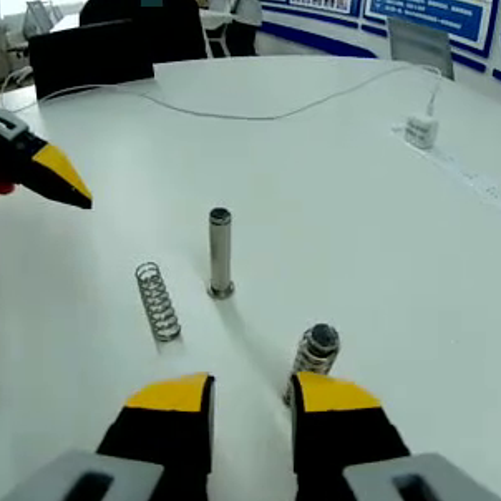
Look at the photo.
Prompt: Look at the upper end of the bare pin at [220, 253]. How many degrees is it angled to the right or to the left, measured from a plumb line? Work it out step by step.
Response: Ends: upper [220, 208]; lower [221, 299]
Axis, lower to upper (right, down, forward): (0.05, -0.73, -0.68)
Up: (0.06, -0.74, -0.67)
Result: 0 deg

